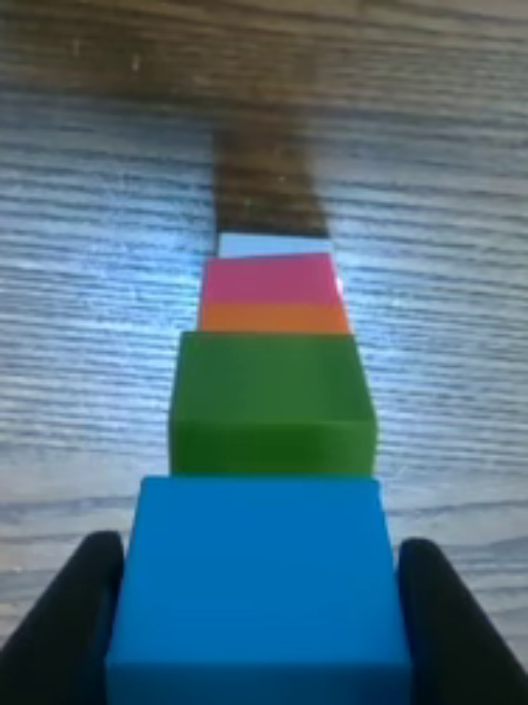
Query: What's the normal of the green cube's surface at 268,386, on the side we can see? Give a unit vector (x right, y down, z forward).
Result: x=0.01, y=-0.88, z=-0.48
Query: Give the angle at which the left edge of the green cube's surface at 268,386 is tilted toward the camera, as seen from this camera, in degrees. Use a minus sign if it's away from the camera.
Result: 1
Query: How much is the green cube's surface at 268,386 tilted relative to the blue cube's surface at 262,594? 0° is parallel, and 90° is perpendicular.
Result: 3 degrees
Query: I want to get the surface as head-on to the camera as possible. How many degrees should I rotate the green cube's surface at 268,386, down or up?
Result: turn it down by 59 degrees
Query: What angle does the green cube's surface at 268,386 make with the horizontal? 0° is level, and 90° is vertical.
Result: 85 degrees
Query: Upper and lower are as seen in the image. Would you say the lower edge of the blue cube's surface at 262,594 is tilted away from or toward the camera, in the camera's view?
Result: toward
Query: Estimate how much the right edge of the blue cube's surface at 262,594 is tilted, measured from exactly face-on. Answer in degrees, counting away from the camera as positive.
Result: 1
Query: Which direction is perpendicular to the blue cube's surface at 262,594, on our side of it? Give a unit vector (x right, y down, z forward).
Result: x=0.01, y=-0.85, z=-0.53
